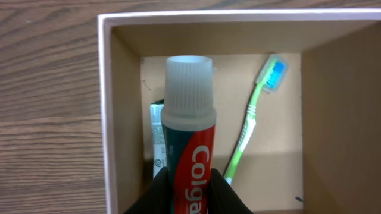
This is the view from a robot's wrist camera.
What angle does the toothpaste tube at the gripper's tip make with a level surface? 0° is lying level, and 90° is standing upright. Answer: 13 degrees
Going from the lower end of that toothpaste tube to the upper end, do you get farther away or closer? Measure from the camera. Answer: Closer
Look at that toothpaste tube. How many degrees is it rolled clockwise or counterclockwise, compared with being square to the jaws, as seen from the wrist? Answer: CW by 1 degree
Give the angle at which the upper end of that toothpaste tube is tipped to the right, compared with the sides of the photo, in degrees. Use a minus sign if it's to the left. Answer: 1
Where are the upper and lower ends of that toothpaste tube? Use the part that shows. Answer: <191, 56> and <188, 213>
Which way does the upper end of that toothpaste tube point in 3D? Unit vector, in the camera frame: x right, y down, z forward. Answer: [0.02, -0.97, -0.25]
